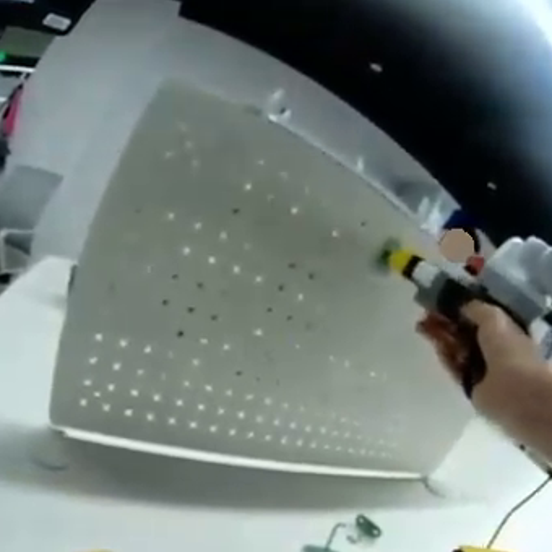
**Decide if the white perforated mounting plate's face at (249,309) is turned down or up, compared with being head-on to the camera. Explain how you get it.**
Normal (right, down, forward): (0.35, 0.26, -0.90)
Result: Down

